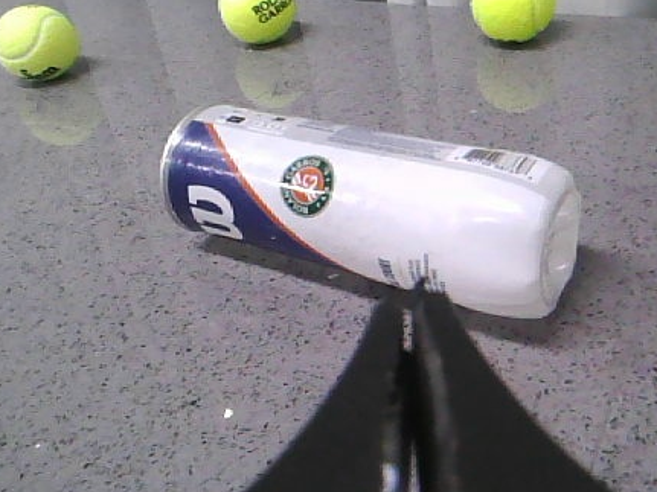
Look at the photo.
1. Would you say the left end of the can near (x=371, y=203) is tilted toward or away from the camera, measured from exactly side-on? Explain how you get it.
Ends: left (x=163, y=155); right (x=576, y=252)
Axis, right to left (right, down, forward): x=-0.83, y=-0.23, z=0.51
Result: Away
